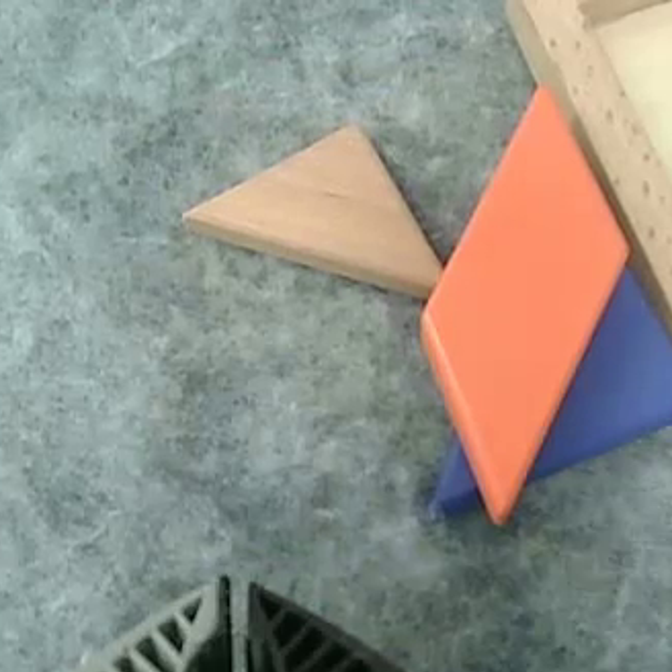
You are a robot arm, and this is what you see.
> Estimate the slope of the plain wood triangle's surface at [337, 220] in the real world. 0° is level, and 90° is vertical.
2 degrees
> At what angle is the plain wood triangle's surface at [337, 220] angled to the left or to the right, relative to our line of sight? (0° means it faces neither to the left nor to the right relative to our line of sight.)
1 degree right
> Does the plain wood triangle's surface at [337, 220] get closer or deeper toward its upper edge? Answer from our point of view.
deeper
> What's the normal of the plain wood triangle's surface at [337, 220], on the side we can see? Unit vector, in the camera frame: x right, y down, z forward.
x=0.02, y=-0.26, z=-0.96
